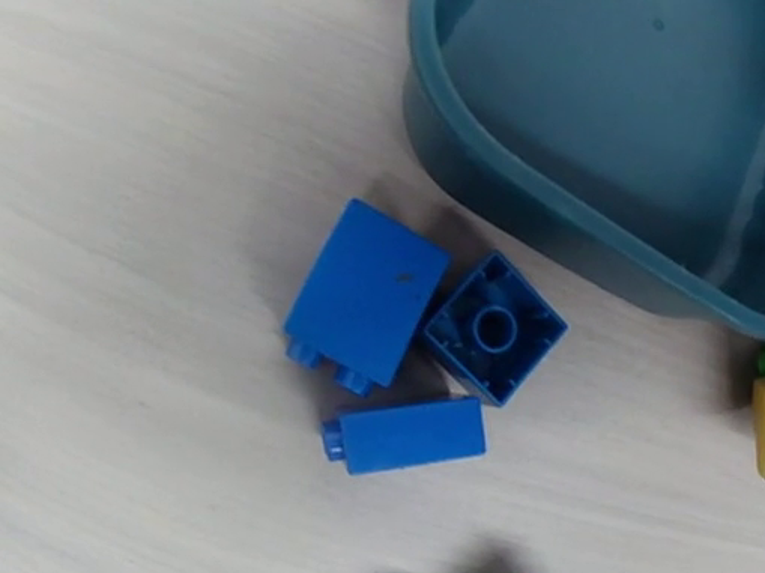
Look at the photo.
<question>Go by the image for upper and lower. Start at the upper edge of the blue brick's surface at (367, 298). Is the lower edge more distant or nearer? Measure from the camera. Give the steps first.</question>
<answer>Normal (right, down, forward): (0.17, -0.16, -0.97)
Result: Nearer.</answer>
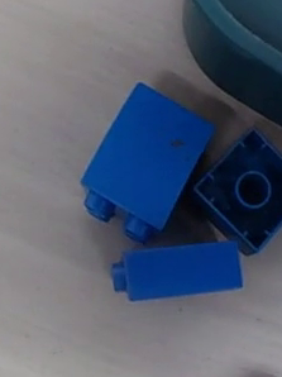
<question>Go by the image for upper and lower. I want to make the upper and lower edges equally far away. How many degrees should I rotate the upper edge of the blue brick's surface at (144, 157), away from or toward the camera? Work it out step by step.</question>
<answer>Normal (right, down, forward): (0.05, -0.23, -0.97)
Result: Turn it 16 degrees toward the camera.</answer>
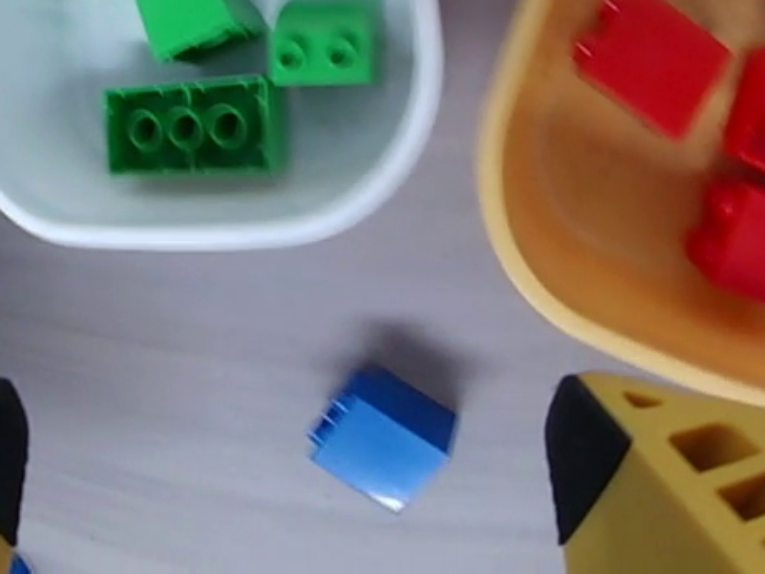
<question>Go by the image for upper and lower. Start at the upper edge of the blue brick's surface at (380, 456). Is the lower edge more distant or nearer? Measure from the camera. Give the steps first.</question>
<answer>Normal (right, down, forward): (-0.21, 0.25, -0.95)
Result: More distant.</answer>
